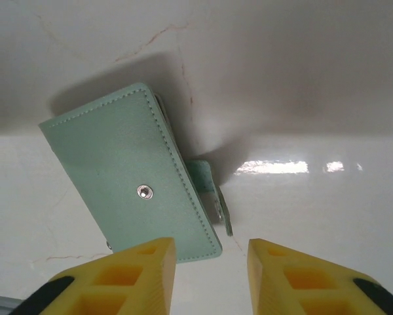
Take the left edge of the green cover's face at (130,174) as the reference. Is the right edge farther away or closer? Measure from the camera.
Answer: closer
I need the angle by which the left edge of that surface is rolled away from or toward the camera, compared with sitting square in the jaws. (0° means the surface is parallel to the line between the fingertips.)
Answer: 14° away
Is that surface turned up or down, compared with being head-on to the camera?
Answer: down
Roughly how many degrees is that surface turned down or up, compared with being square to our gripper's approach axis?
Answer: 1° up
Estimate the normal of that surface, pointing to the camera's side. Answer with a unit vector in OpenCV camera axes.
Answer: x=-0.29, y=0.41, z=-0.86
